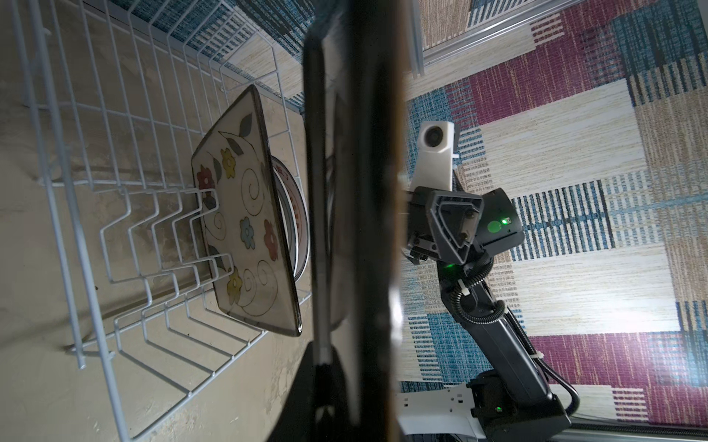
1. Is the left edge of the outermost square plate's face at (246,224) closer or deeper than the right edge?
Deeper.
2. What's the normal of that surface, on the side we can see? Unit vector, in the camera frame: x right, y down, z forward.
[-0.66, 0.14, -0.74]
